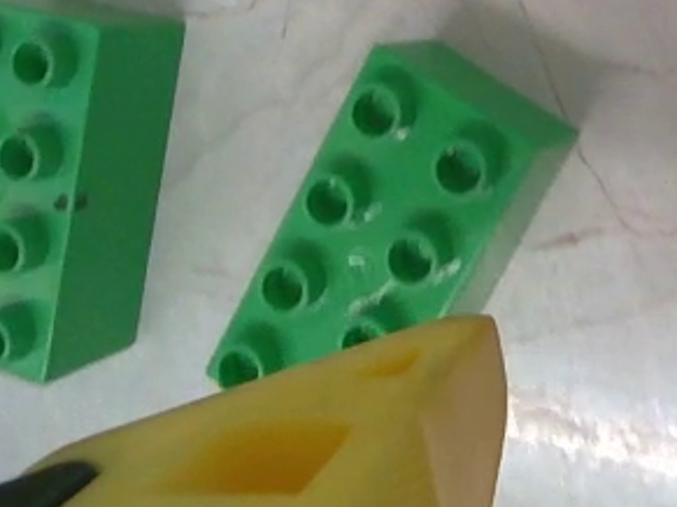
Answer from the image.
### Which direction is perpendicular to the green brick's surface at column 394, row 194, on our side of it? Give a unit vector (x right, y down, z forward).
x=-0.54, y=0.24, z=-0.81

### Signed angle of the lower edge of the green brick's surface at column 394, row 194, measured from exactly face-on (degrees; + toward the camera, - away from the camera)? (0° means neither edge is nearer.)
-13

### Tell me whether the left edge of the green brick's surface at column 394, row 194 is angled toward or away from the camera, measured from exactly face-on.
Away.

